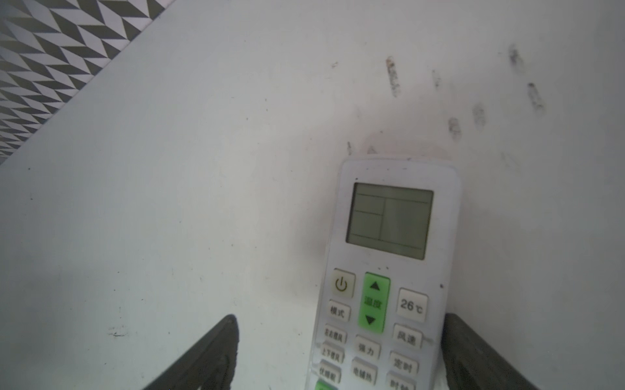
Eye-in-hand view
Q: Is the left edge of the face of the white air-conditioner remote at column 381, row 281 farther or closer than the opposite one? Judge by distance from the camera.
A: farther
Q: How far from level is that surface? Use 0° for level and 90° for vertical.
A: 1°
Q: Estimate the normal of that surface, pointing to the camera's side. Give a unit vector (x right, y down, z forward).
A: (-0.50, -0.11, -0.86)
